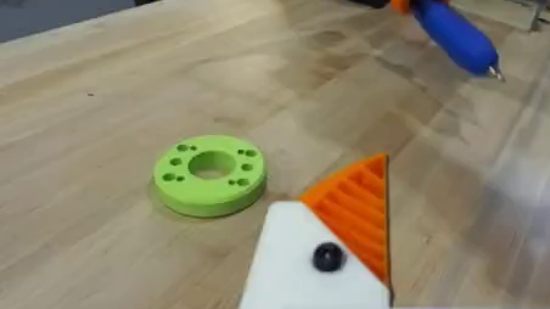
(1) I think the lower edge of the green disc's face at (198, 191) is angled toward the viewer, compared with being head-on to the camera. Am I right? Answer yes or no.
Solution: Yes.
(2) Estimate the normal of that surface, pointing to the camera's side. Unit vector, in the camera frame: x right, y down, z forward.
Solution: (0.00, -0.77, -0.64)
